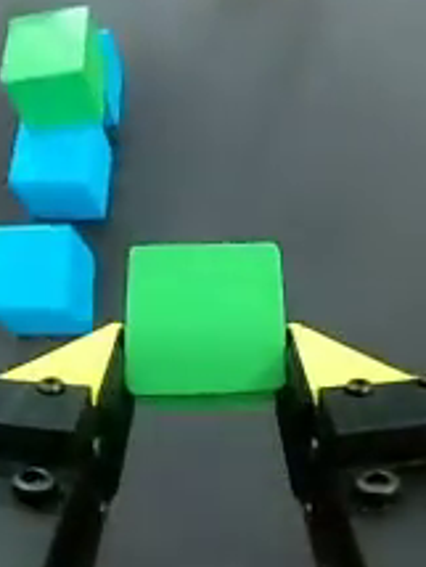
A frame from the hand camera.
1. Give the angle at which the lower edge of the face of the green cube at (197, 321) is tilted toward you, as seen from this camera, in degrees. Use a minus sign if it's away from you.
15
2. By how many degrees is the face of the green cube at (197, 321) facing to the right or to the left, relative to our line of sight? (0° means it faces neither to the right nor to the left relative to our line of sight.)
left by 2°
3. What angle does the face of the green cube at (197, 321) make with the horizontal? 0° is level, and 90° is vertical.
4°
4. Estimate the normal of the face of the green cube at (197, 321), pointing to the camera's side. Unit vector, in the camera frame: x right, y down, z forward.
x=-0.01, y=-0.33, z=-0.94
